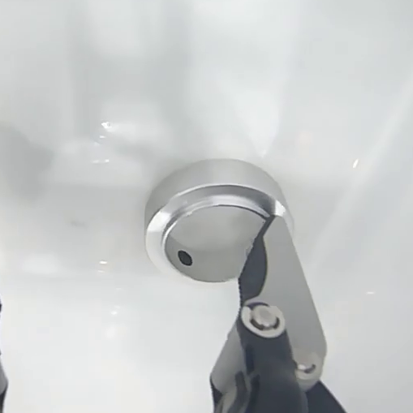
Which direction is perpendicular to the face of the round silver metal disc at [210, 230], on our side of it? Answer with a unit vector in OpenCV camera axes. [0.11, 0.51, -0.86]
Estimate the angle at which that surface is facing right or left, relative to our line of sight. right by 8°
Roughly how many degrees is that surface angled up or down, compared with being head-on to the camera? down by 34°
